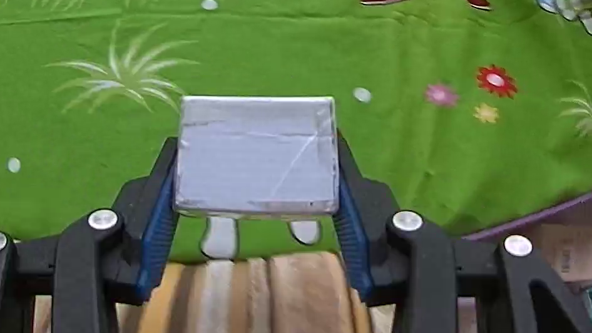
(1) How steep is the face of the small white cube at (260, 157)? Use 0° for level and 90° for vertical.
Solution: 10 degrees
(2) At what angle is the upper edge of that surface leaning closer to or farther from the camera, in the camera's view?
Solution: 10 degrees farther from the camera
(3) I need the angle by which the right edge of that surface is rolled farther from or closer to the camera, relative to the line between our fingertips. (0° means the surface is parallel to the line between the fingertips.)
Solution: 4 degrees closer to the camera
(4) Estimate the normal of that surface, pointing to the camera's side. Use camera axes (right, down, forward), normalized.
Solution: [0.02, -0.14, -0.99]
